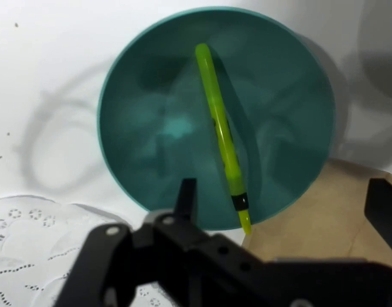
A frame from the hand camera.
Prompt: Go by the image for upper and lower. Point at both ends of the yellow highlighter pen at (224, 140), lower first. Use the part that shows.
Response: (248, 233) and (200, 43)

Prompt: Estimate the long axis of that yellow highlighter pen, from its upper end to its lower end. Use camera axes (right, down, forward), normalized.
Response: x=0.25, y=0.96, z=0.13

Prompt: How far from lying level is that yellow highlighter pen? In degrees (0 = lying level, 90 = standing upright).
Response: 19 degrees.

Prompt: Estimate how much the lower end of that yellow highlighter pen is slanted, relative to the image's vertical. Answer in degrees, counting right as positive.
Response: 14

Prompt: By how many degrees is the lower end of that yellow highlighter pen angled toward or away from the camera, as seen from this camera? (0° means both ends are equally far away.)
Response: 7 degrees away from the camera.

